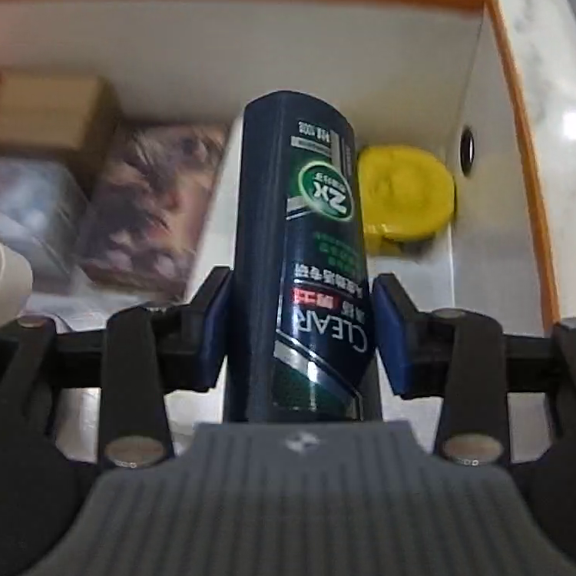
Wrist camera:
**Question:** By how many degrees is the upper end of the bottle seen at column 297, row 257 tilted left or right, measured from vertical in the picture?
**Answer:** 1° left

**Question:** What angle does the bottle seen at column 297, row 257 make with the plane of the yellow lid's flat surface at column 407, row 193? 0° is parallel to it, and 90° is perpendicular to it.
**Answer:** 12°

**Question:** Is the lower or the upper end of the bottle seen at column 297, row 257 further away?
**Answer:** the upper end

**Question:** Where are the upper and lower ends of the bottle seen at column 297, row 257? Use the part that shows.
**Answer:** column 294, row 90 and column 302, row 422

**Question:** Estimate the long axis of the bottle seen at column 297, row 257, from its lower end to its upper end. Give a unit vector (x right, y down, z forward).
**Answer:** (-0.01, -0.89, 0.45)

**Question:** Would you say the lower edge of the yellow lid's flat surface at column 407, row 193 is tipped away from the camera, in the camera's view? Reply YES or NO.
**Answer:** NO

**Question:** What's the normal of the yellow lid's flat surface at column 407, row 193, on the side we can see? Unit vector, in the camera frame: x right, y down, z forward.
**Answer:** (-0.06, -0.26, -0.96)

